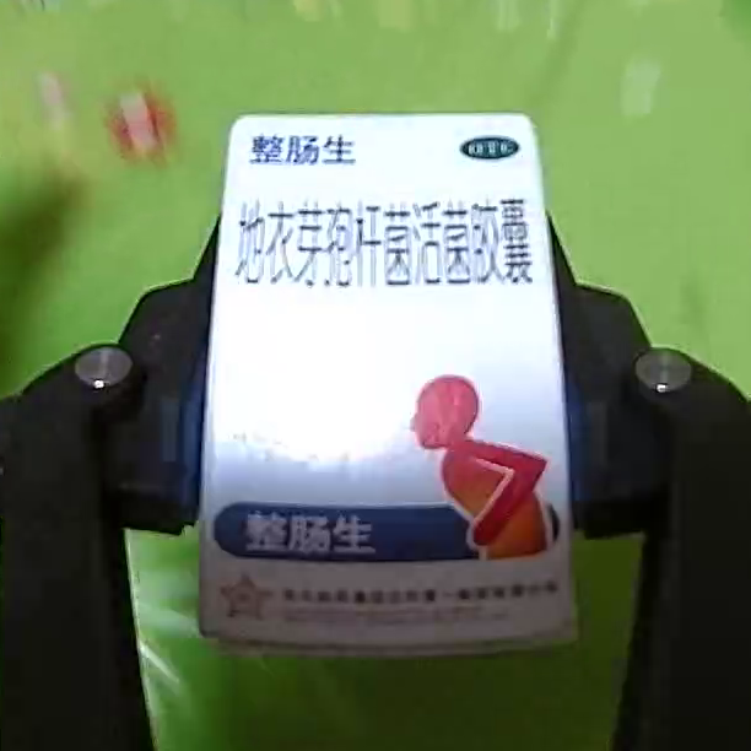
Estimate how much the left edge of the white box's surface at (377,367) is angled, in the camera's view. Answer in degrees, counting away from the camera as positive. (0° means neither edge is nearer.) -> 2
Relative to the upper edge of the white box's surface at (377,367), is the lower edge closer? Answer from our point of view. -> Yes
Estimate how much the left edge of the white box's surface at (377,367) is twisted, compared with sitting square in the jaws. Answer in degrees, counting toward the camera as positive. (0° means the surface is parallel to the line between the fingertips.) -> -1
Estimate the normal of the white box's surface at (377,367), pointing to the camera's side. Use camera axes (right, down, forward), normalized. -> (-0.03, -0.23, -0.97)
